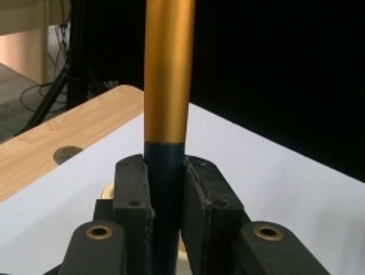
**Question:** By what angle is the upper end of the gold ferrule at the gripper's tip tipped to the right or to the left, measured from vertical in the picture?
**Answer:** To the right by 3°

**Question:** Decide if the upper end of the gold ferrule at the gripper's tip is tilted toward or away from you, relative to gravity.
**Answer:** Away from me

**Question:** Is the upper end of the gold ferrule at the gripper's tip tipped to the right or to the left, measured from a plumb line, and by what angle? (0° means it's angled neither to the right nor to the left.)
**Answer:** To the left by 12°

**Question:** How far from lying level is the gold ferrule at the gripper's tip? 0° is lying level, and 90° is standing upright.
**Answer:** 68°

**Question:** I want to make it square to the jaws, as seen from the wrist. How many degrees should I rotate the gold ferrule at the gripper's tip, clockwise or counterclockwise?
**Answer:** Turn it counterclockwise by 1°

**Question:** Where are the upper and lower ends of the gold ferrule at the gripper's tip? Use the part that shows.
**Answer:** (173,0) and (164,142)

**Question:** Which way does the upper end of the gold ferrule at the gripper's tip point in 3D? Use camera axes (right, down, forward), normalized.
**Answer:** (0.07, -0.97, -0.23)

